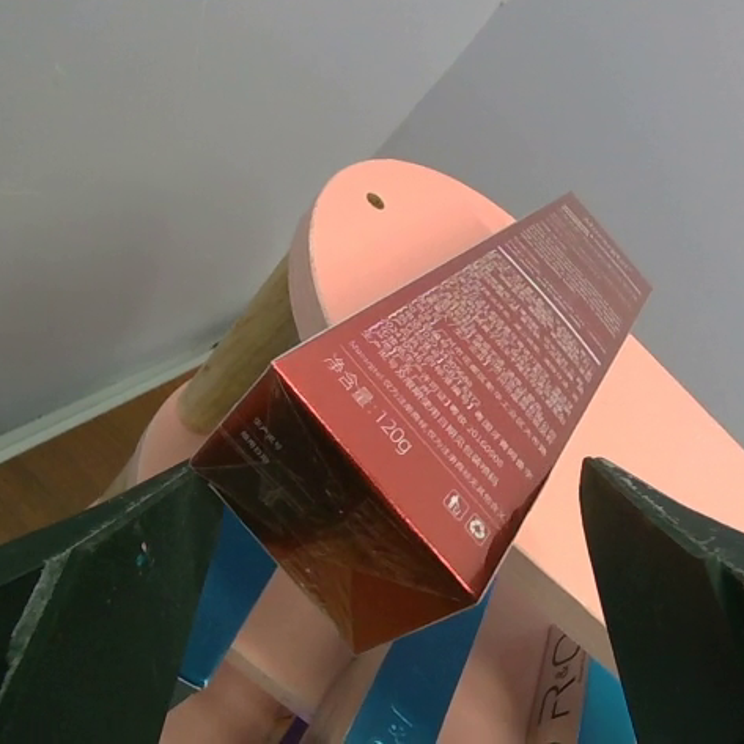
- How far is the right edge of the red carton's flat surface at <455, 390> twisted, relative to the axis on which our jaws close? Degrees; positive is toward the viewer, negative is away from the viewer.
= -34
